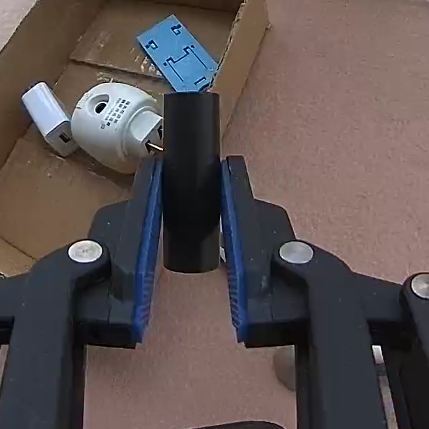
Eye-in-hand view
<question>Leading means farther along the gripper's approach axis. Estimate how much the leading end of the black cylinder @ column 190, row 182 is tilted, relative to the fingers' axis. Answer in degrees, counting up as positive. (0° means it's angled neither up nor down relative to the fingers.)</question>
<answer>67</answer>
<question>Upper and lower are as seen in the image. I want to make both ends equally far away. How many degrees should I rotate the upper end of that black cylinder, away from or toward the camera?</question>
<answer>Turn it 9 deg away from the camera</answer>
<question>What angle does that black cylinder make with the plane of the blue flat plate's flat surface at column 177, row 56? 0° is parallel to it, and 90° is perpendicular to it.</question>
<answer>25 deg</answer>
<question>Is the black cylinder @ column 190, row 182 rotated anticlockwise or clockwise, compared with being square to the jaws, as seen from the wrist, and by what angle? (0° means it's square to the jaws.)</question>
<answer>1 deg anticlockwise</answer>
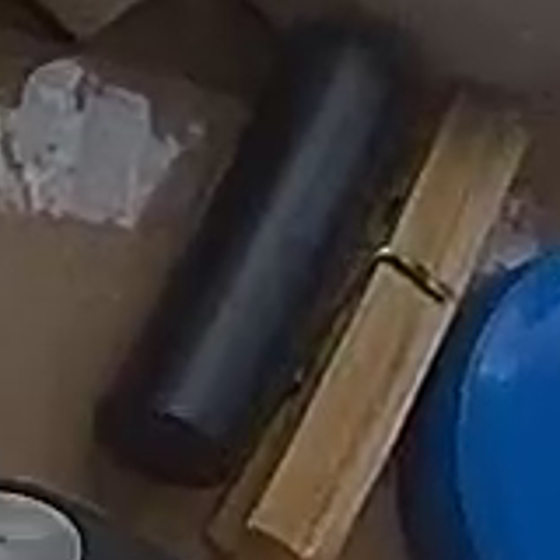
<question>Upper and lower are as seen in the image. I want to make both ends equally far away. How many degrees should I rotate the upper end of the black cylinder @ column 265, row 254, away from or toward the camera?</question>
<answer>Turn it 28 deg toward the camera</answer>
